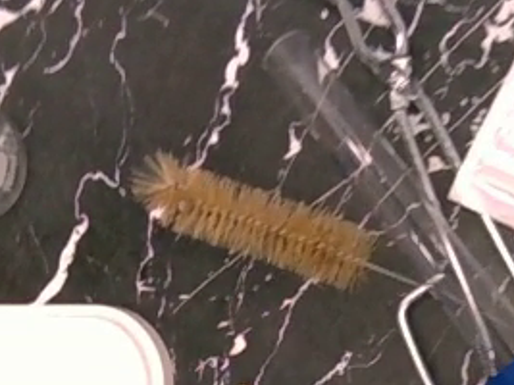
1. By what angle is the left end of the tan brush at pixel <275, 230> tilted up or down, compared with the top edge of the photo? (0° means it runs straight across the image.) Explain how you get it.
Ends: left <131, 182>; right <415, 278>
Result: up by 19°
